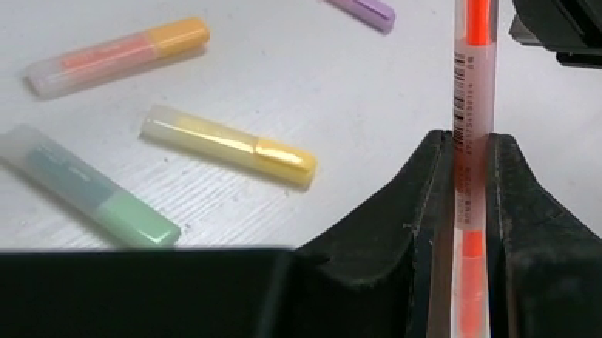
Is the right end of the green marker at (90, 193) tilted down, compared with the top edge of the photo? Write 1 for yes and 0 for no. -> 1
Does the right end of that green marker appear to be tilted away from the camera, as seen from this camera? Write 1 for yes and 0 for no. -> 0
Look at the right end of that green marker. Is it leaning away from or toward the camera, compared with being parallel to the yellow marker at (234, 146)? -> Toward the camera
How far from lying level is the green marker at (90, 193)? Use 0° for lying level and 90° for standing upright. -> 4°
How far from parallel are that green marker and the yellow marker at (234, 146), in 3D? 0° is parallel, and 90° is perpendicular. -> 21°
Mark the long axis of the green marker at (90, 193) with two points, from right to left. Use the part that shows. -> (169, 248) and (2, 133)
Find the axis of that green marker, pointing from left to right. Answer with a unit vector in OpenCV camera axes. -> x=0.80, y=0.57, z=-0.20
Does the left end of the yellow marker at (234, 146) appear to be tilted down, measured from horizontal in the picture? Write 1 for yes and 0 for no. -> 0
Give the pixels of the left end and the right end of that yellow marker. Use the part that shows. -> (145, 119) and (315, 170)
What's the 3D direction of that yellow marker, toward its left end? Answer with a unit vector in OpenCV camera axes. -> x=-0.95, y=-0.31, z=-0.01
